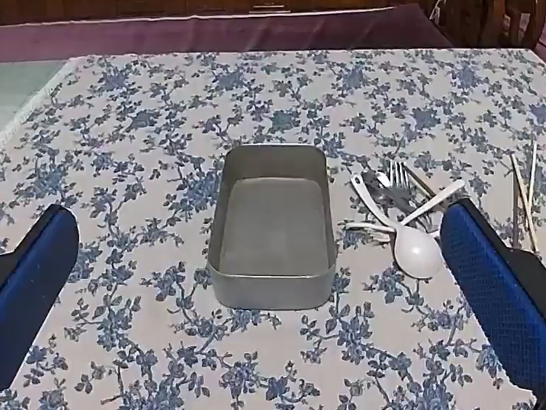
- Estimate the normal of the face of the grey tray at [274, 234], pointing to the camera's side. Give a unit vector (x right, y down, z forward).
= (-0.02, -0.73, -0.68)
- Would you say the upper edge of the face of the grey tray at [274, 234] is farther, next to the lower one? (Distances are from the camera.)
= Yes
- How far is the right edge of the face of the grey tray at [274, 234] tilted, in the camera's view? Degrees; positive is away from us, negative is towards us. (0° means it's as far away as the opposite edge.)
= -1
